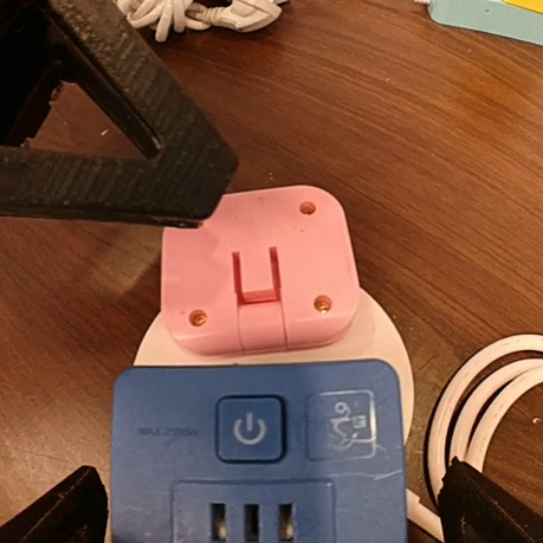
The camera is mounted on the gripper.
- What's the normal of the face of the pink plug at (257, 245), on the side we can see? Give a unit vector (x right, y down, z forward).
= x=-0.06, y=-0.39, z=-0.92
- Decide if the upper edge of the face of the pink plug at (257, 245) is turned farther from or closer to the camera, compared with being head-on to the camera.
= Farther from the camera
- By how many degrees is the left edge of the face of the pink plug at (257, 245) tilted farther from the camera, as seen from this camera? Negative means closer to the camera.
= 6
